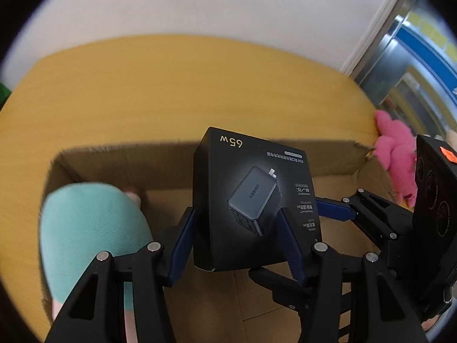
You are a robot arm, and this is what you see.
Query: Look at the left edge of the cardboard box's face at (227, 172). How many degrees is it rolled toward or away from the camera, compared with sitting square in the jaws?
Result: toward by 27°
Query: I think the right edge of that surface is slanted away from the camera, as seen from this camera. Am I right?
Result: yes
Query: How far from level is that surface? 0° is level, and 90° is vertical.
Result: 14°
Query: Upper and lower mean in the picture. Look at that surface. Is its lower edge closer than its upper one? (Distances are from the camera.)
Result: yes
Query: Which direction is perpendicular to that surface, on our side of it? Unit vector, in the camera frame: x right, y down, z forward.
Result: x=0.43, y=-0.33, z=-0.84
